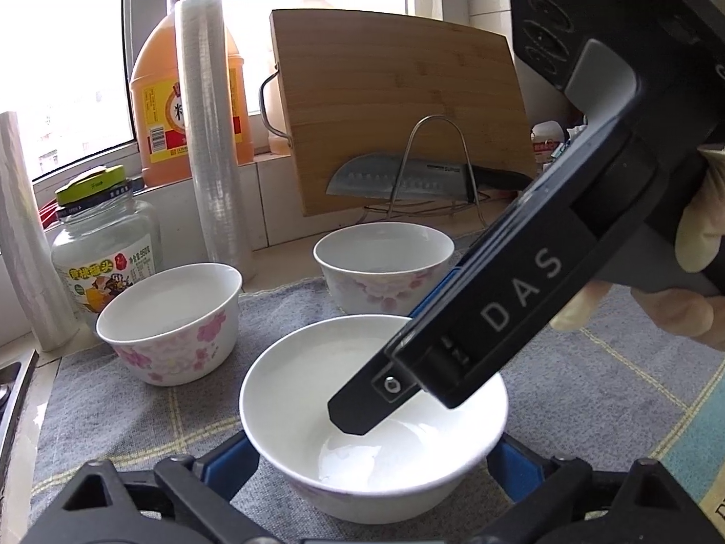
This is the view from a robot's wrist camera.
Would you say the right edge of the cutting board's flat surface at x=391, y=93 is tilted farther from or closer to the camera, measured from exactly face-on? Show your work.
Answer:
Normal (right, down, forward): [0.41, 0.04, -0.91]
Result: Farther
